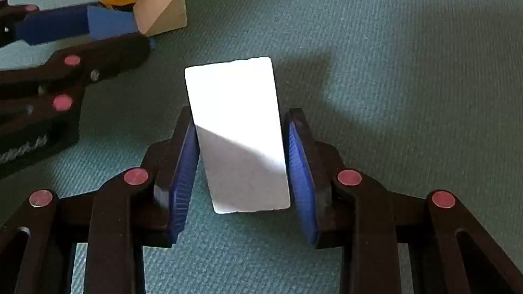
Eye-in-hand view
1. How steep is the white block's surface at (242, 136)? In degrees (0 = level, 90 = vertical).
44 deg
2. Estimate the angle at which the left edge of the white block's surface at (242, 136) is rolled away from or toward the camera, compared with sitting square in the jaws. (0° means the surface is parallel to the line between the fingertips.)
Away by 5 deg
